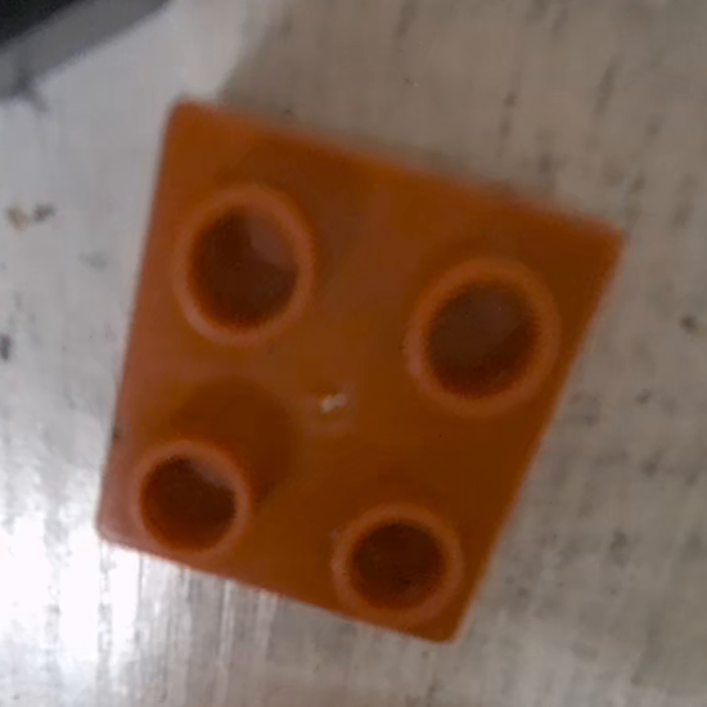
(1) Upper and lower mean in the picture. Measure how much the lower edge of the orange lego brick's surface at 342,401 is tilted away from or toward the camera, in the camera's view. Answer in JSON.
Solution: {"direction": "away", "degrees": 14}
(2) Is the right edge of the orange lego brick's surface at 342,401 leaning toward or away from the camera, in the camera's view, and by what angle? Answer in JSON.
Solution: {"direction": "none", "degrees": 0}
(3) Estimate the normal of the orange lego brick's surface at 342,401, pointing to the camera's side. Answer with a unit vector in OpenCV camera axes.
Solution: (0.01, 0.20, -0.98)
